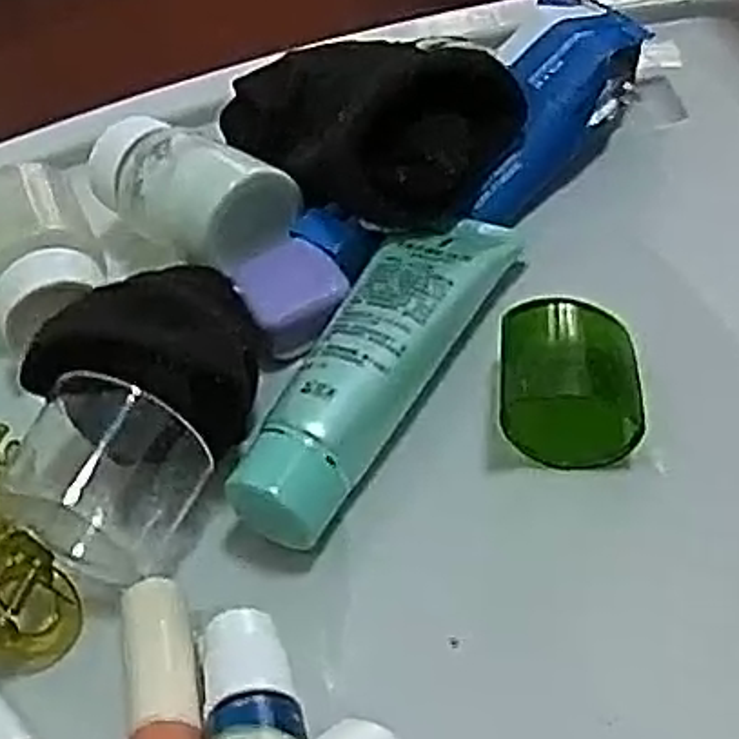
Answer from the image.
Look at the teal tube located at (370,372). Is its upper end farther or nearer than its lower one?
farther

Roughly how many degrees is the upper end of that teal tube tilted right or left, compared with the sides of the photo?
right by 36°

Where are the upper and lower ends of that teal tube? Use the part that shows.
(485,212) and (251,532)

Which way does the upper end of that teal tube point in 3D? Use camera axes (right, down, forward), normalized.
(0.50, -0.68, 0.54)

